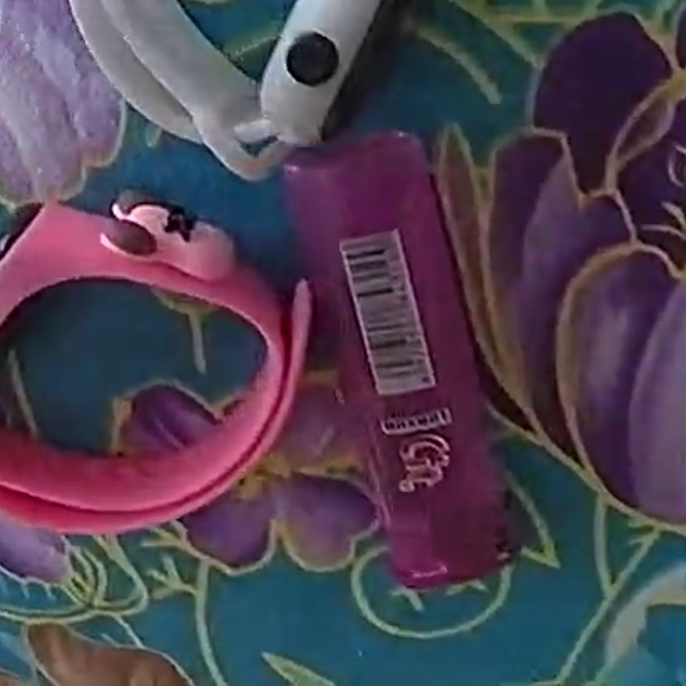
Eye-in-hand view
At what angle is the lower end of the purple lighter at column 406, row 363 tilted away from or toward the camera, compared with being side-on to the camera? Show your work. Ends: lower column 462, row 581; upper column 352, row 139
Axis, upper to lower (right, down, forward): (0.21, 0.88, 0.43)
Result: away by 29 degrees
